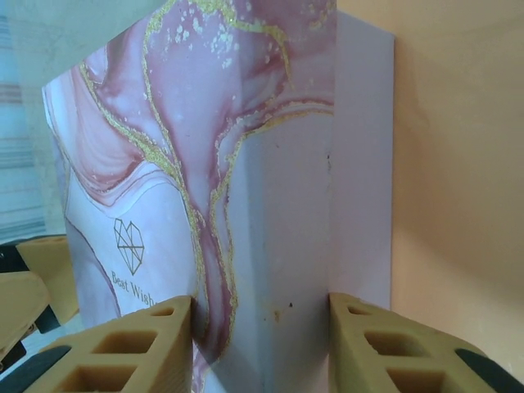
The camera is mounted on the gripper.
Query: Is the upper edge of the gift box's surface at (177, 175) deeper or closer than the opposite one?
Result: Closer.
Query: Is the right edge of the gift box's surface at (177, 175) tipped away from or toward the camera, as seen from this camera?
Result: Toward the camera.
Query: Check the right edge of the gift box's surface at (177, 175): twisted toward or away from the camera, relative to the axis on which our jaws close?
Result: Toward the camera.
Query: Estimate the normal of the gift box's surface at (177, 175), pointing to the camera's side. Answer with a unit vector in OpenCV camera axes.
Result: [-0.69, 0.19, -0.70]
